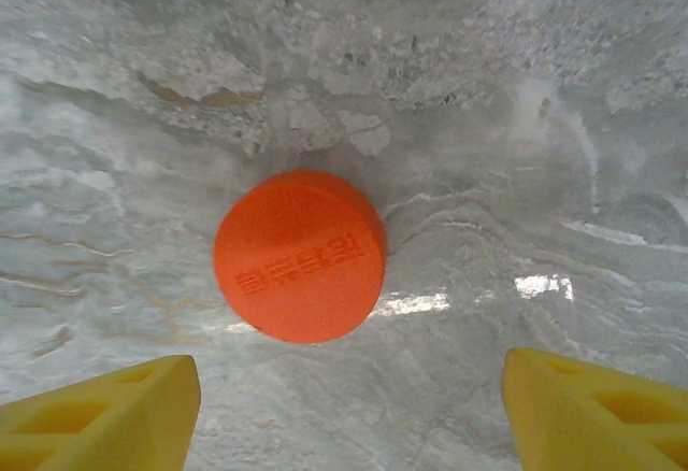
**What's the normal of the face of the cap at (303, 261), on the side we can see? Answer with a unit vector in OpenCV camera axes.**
(-0.13, 0.33, -0.94)

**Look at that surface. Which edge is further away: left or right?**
left

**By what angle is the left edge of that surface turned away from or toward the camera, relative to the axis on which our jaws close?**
away by 7 degrees

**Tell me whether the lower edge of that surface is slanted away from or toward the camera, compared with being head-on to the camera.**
away

